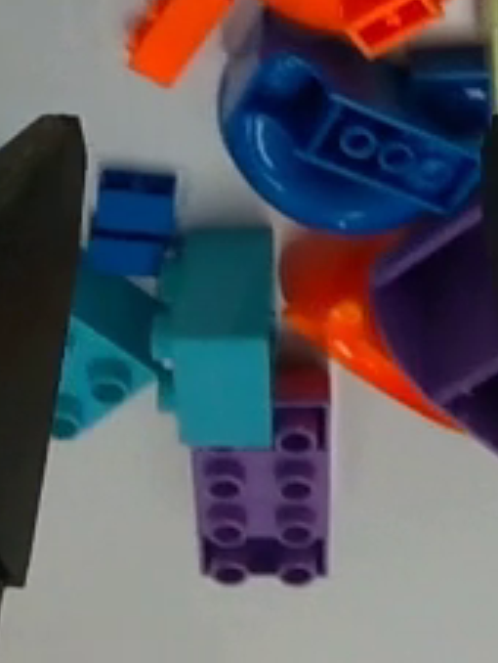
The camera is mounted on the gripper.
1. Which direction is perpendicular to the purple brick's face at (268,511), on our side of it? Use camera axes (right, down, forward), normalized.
[-0.01, 0.70, -0.71]
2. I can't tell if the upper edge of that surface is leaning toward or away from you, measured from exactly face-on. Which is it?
Toward.
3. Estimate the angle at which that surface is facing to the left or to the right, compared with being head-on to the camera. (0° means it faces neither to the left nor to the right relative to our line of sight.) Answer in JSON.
{"direction": "none", "degrees": 0}
